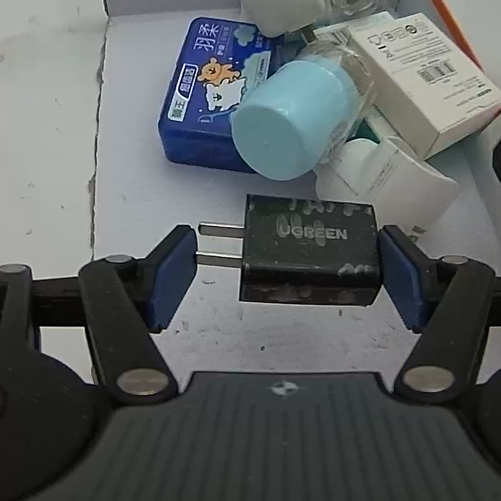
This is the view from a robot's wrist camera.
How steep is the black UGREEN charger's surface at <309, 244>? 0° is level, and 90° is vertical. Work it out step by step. Normal (right, down, forward): x=0.03, y=-0.63, z=-0.78
Up: x=0.05, y=-0.38, z=-0.92
Result: 16°
